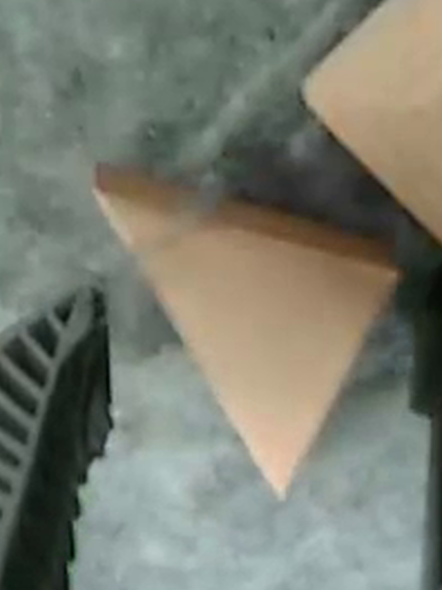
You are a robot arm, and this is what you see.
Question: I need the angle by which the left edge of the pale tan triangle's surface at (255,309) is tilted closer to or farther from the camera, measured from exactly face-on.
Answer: 2° closer to the camera

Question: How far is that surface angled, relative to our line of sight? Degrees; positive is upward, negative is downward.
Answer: -33

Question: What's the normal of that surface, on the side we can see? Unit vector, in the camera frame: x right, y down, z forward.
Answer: [0.00, 0.53, -0.85]

